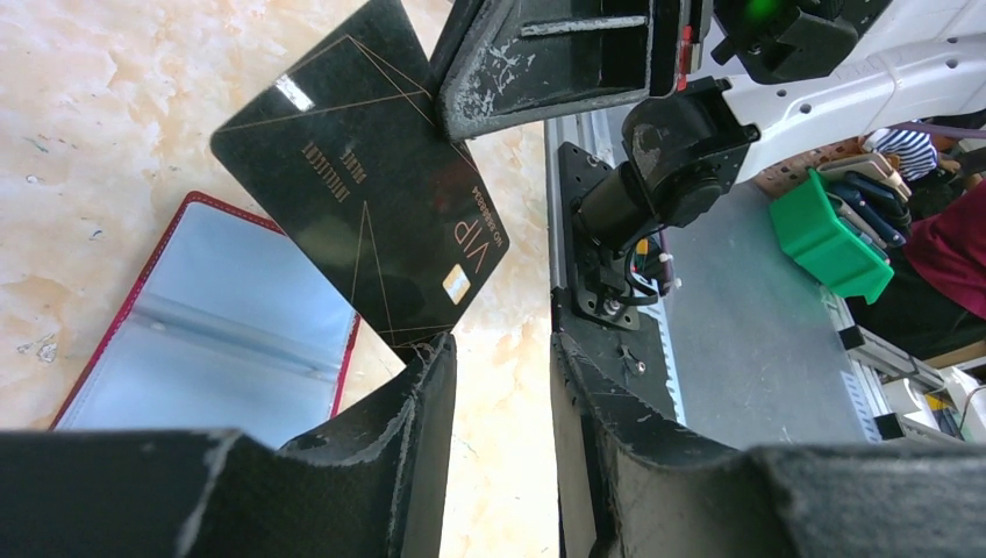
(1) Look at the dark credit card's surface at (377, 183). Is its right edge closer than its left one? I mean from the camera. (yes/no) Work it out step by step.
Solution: Normal (right, down, forward): x=0.77, y=0.19, z=-0.61
Result: no
